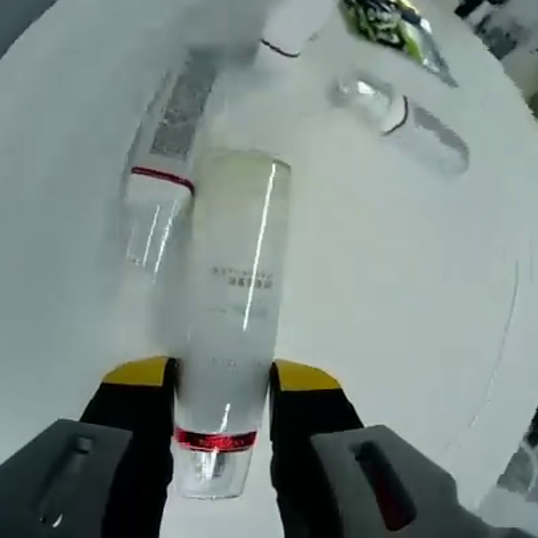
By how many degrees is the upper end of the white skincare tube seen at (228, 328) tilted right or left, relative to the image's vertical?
6° right
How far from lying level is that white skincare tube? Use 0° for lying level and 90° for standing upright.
3°
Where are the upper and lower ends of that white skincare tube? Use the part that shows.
(245, 152) and (207, 499)
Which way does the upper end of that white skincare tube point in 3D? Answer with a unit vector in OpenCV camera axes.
[0.08, -0.99, 0.06]
